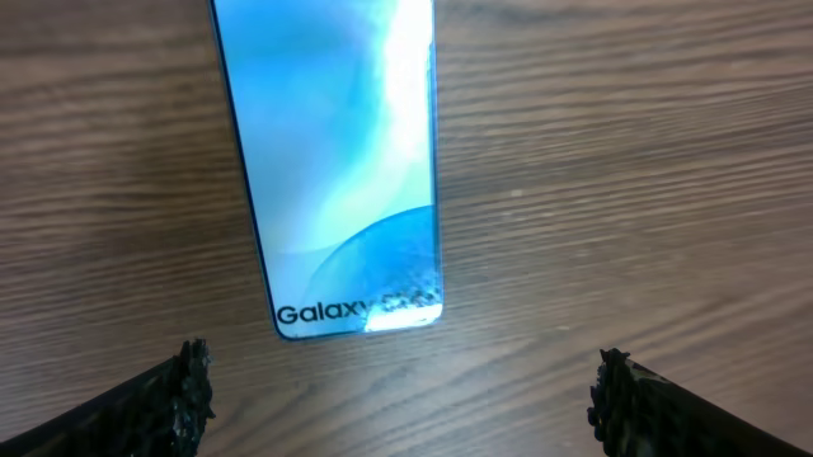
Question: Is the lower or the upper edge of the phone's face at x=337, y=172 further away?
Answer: the lower edge

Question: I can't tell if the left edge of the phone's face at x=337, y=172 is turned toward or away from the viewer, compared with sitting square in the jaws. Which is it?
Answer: toward the viewer

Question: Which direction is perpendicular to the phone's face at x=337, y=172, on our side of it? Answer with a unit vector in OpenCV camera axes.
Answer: [0.14, 0.32, -0.94]

